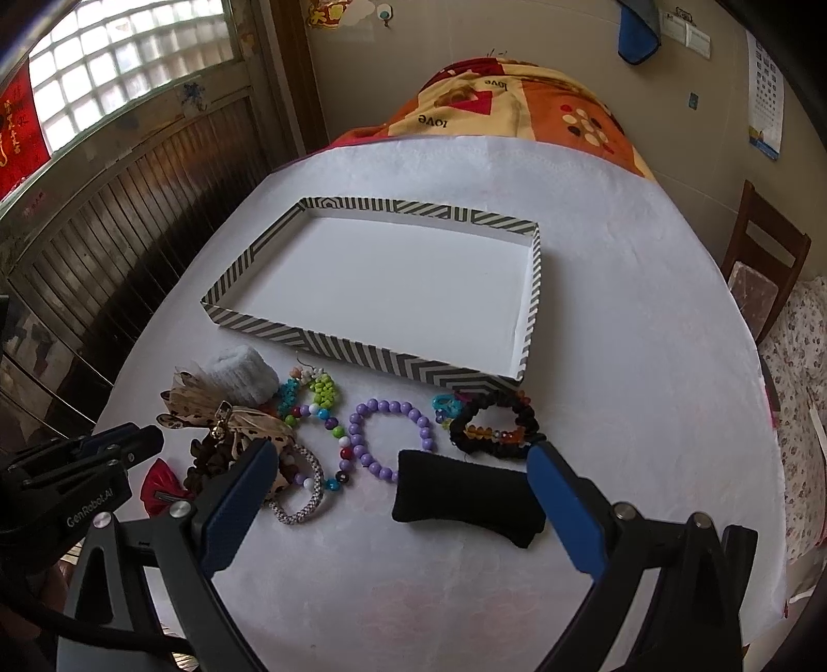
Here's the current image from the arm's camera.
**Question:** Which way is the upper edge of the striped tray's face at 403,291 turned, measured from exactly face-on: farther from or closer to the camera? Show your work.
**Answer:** Normal (right, down, forward): [-0.04, -0.60, -0.80]
Result: farther from the camera

